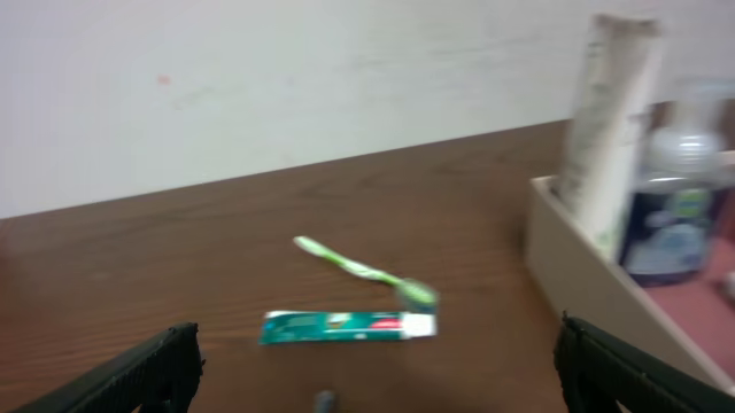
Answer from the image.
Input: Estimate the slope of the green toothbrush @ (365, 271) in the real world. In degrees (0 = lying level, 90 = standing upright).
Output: 5 degrees
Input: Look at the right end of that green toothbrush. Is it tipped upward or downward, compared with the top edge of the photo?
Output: Down
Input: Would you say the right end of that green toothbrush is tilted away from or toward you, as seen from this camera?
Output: Toward
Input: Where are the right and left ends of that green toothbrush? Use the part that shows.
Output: (437, 303) and (294, 239)
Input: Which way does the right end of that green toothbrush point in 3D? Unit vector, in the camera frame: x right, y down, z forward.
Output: [0.71, 0.20, -0.67]
